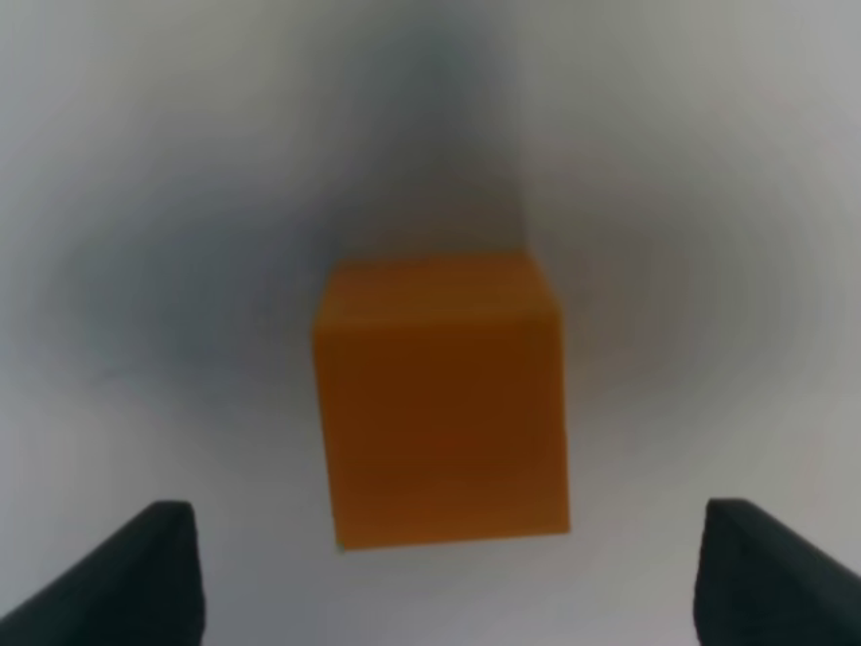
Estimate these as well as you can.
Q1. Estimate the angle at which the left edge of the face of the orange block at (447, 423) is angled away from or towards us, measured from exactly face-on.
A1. 2 degrees towards

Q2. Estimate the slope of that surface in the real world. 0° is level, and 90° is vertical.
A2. 4 degrees

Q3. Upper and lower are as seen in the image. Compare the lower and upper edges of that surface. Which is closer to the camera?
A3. Upper

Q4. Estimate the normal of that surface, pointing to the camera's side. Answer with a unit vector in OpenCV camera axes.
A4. x=0.02, y=0.26, z=-0.97

